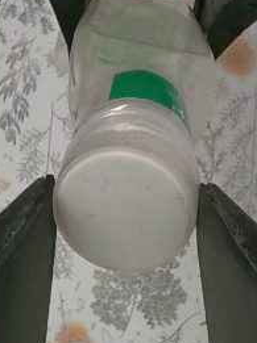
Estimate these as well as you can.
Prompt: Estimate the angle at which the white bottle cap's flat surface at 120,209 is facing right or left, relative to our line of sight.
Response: Left by 6°

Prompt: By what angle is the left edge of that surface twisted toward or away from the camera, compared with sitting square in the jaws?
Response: Away by 3°

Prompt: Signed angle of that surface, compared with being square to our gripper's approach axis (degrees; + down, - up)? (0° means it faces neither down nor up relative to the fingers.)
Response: -29

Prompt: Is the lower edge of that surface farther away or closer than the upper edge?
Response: Farther away

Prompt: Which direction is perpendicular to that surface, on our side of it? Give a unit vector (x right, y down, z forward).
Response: x=-0.07, y=0.42, z=-0.90

